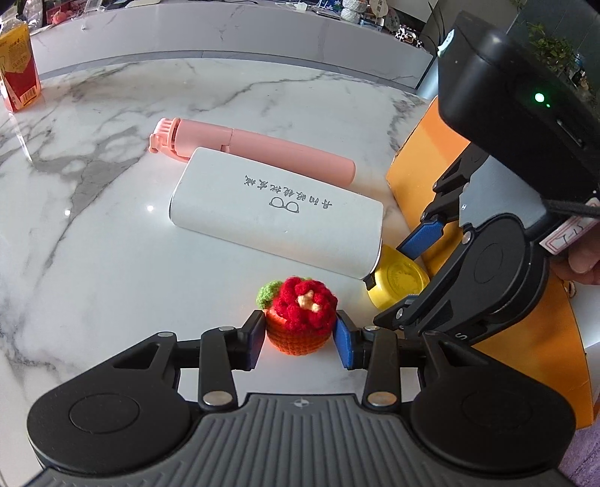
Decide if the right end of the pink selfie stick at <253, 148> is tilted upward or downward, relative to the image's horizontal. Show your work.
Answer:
Ends: right <354, 174>; left <151, 130>
Result: downward
